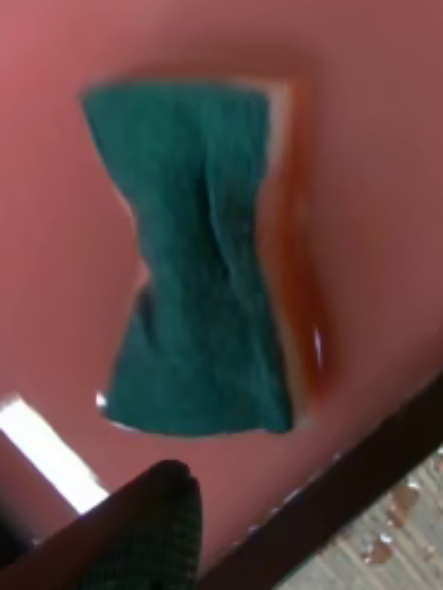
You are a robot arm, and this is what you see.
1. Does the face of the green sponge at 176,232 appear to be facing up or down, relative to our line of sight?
Down
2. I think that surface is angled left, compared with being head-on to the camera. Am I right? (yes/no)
Yes
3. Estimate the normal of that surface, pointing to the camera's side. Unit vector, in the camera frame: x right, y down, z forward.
x=-0.27, y=0.22, z=-0.94
